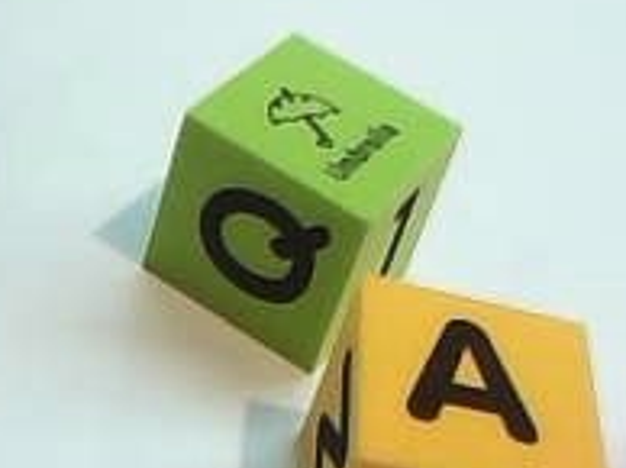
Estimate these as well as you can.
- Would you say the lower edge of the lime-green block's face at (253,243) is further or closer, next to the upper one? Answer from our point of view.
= Further
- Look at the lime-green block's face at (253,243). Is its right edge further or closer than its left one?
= Closer
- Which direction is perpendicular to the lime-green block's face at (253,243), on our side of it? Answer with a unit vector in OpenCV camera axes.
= [-0.49, 0.47, -0.74]
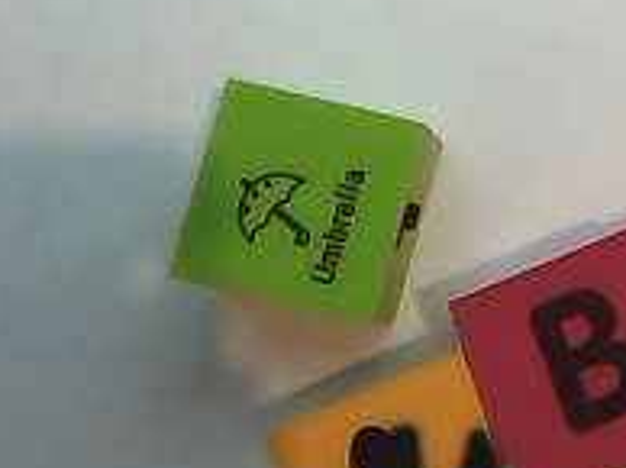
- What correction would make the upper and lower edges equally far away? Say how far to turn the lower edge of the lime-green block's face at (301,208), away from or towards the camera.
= Turn it 3° away from the camera
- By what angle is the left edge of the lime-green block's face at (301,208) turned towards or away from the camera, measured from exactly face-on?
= 11° away
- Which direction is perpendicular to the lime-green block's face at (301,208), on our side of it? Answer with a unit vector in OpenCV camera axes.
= [-0.18, -0.04, -0.98]
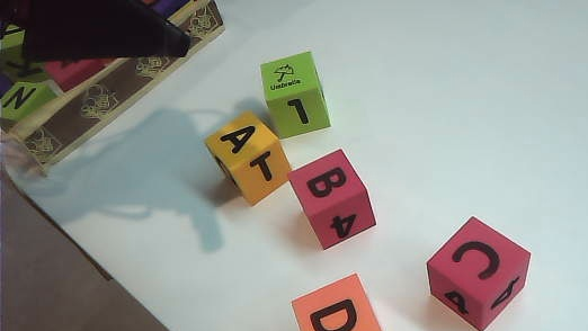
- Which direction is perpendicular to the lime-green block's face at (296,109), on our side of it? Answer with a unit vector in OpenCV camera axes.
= [0.10, 0.73, -0.68]
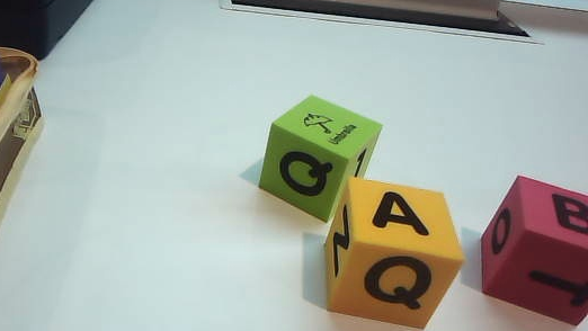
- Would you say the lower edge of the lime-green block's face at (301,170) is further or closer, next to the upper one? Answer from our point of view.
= Further
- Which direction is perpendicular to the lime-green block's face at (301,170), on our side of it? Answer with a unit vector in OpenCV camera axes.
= [-0.47, 0.42, -0.77]
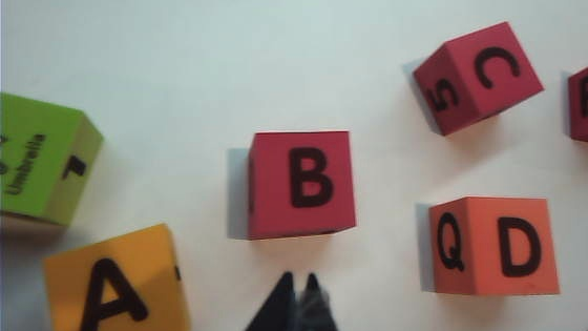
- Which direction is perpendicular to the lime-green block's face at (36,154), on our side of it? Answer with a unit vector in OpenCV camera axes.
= [0.16, -0.19, -0.97]
